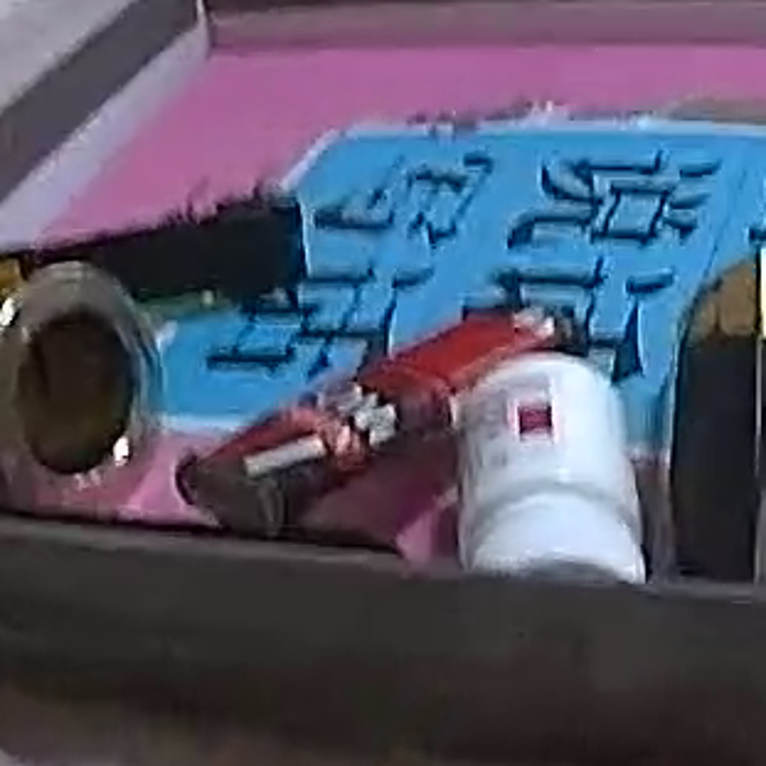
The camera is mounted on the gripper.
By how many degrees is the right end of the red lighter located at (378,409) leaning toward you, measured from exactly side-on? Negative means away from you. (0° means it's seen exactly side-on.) -41
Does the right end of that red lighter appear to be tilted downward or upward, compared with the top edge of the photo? Upward.
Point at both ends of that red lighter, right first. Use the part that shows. (561,300) and (198,522)
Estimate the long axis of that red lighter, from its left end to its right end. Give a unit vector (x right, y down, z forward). [0.65, -0.38, 0.65]
